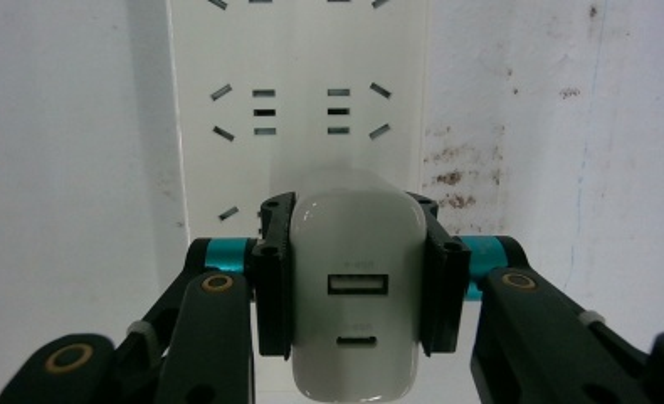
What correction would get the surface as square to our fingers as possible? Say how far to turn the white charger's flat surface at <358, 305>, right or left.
0 degrees.

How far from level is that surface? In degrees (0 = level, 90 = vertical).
3 degrees.

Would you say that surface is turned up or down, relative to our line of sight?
Down.

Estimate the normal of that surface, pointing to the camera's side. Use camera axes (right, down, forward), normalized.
x=0.07, y=0.18, z=-0.98

